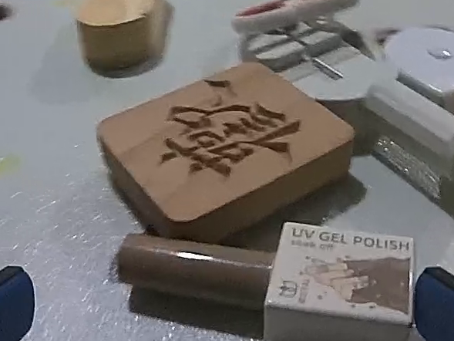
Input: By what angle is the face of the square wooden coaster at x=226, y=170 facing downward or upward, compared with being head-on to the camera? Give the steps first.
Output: Normal (right, down, forward): x=-0.05, y=-0.75, z=-0.66
Result: 48 degrees upward
